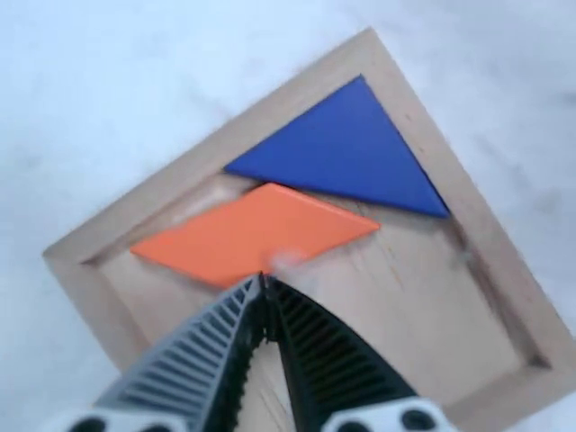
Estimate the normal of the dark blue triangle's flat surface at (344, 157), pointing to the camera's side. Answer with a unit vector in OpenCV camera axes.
[-0.05, 0.12, -0.99]
